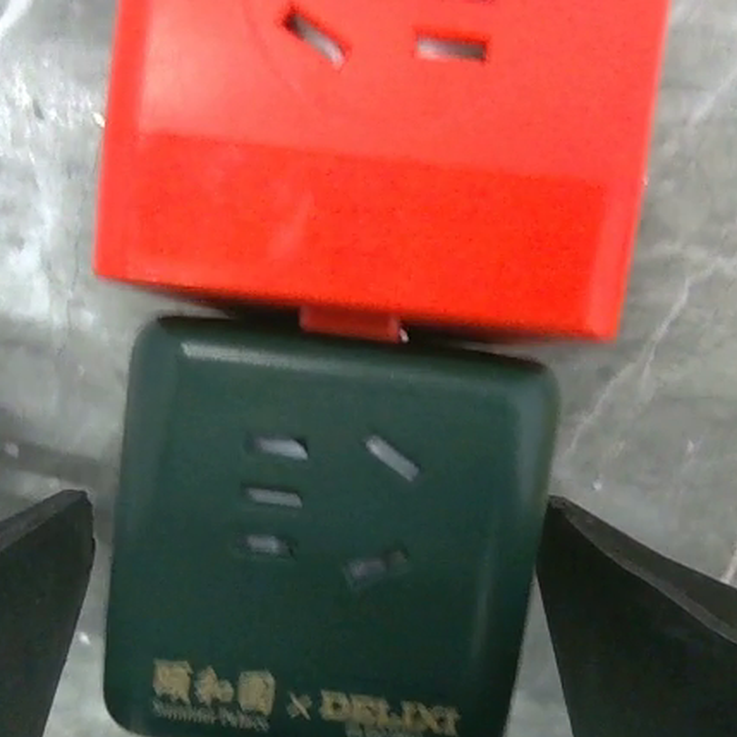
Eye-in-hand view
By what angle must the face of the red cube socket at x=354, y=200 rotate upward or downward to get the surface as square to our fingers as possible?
Turn it 40° down
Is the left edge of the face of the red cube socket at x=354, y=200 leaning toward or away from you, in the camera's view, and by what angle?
1° away
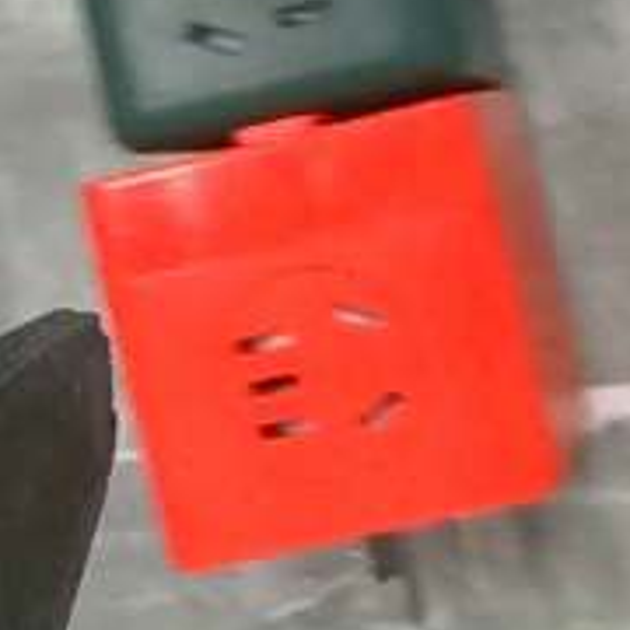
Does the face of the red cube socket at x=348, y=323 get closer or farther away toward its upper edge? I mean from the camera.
Closer
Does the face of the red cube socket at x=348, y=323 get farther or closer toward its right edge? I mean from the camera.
Closer
